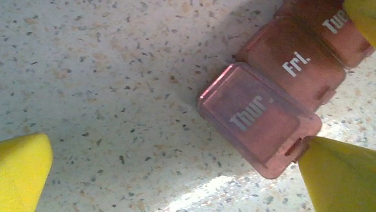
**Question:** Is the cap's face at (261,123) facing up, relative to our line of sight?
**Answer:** Nope.

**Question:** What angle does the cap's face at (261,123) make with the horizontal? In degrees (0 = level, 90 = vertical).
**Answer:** 9 degrees.

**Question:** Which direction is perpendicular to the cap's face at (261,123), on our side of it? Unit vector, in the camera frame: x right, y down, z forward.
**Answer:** x=-0.06, y=0.13, z=-0.99

